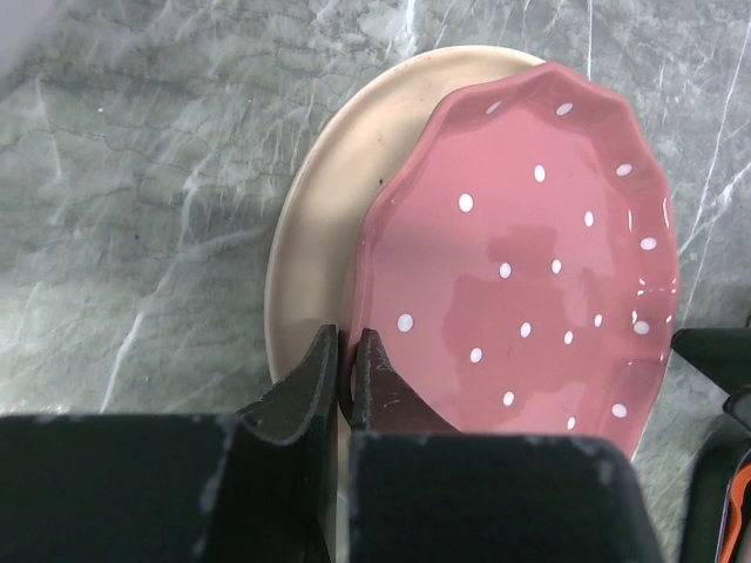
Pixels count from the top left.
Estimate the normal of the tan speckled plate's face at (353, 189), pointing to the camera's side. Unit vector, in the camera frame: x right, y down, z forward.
[0.45, 0.07, -0.89]
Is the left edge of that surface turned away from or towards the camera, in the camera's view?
Towards the camera.
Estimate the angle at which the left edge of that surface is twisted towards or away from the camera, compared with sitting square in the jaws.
Towards the camera by 27°.
